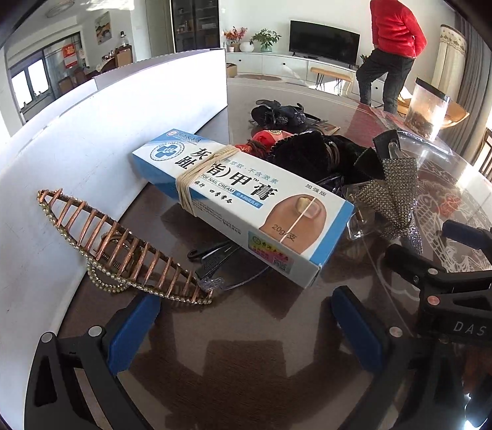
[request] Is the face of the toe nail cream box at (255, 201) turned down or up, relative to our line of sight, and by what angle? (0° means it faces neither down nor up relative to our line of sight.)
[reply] 44 degrees up.
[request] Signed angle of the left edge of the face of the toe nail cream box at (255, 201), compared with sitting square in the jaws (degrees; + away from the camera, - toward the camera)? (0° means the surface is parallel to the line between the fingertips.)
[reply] 2
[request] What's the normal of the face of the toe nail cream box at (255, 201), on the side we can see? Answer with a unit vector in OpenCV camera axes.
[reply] x=-0.02, y=-0.65, z=-0.76
